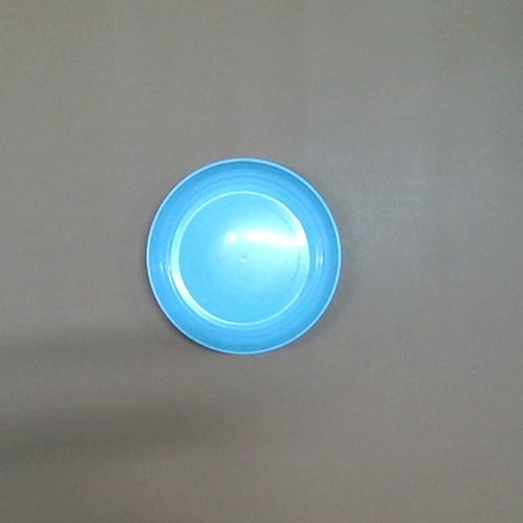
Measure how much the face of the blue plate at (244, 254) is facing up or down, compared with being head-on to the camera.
2 deg up

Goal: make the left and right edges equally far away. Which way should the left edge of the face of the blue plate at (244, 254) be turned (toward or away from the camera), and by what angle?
0 deg

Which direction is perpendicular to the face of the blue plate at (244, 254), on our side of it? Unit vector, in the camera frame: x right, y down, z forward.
x=0.03, y=-0.02, z=-1.00

